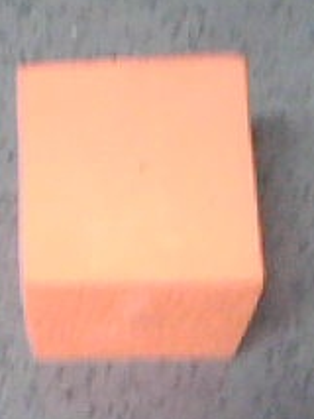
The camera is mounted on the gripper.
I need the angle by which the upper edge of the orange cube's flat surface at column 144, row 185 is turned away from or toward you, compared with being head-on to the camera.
Away from me by 28 degrees.

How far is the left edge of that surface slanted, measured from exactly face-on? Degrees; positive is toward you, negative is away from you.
4

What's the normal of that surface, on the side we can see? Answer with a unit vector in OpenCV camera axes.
[0.07, -0.45, -0.89]

